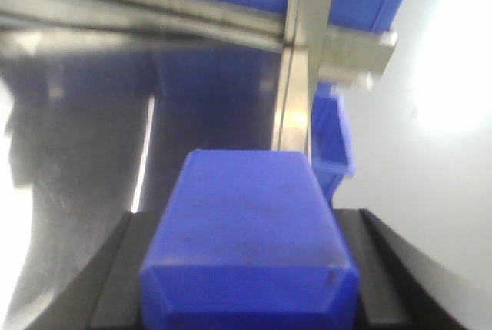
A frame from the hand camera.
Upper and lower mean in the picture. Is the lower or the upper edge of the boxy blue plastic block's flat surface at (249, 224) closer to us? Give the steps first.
Normal (right, down, forward): (-0.03, -0.91, -0.41)
Result: The lower edge.
